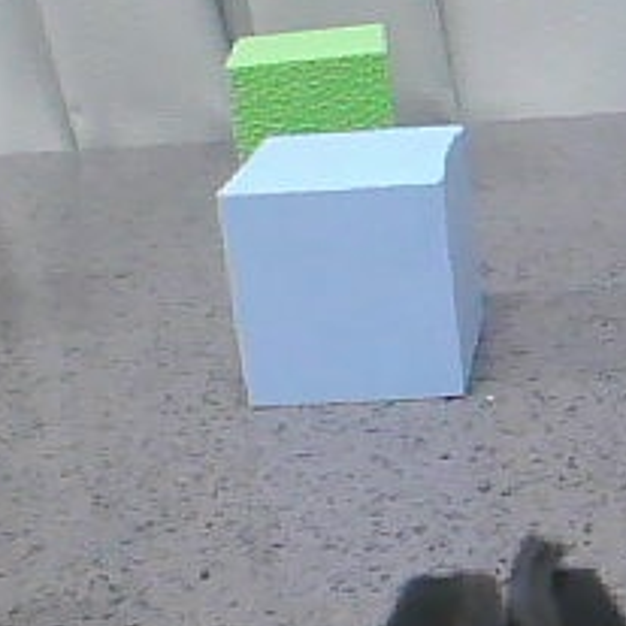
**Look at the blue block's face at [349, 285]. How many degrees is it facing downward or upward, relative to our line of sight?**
21° downward.

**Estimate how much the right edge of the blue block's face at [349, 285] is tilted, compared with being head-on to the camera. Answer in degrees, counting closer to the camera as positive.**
9

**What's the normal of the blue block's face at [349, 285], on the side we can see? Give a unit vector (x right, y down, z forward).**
(-0.17, 0.38, -0.91)

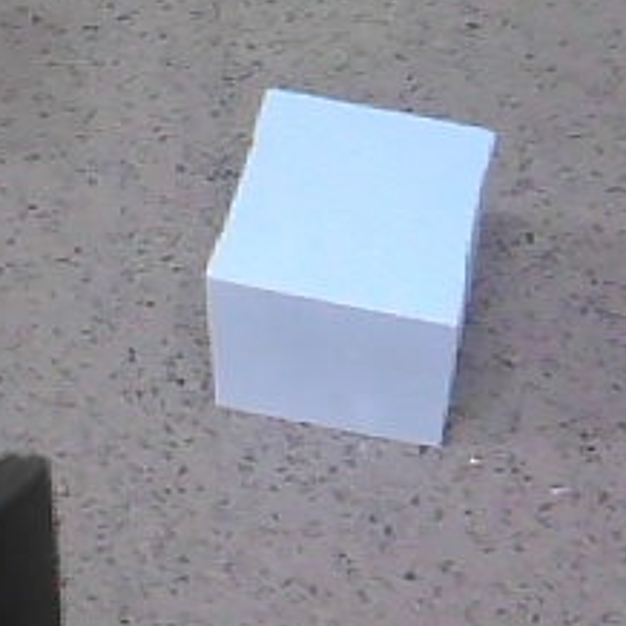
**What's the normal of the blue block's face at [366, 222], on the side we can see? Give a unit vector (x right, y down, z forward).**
(0.00, -0.55, -0.84)

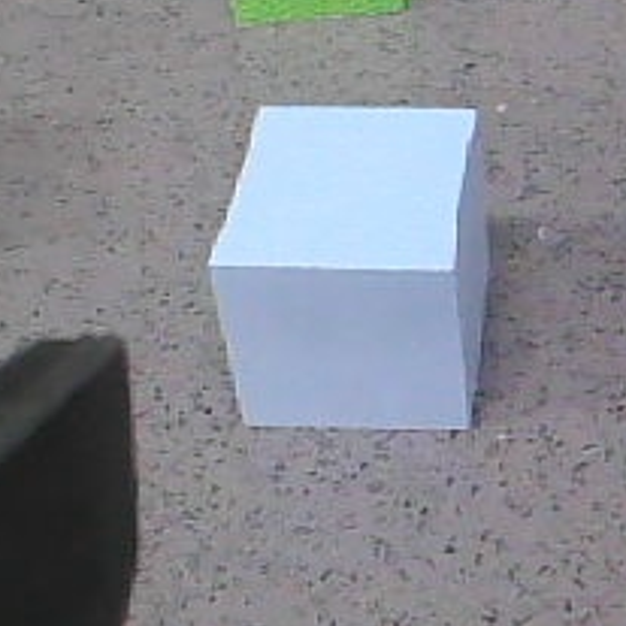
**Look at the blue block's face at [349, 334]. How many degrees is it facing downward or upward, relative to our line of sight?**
49° downward.

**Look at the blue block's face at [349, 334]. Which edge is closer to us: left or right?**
The right edge.

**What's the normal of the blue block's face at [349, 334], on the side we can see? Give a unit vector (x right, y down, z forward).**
(-0.16, 0.74, -0.65)

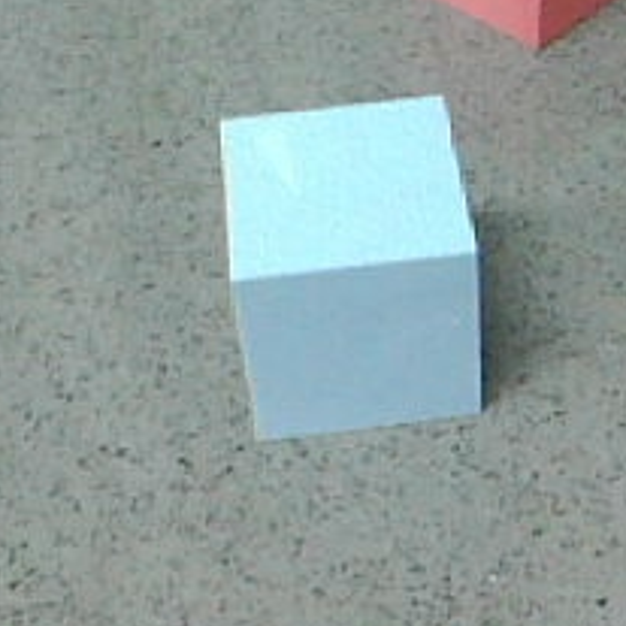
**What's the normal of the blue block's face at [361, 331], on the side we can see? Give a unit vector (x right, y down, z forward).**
(0.09, 0.71, -0.70)

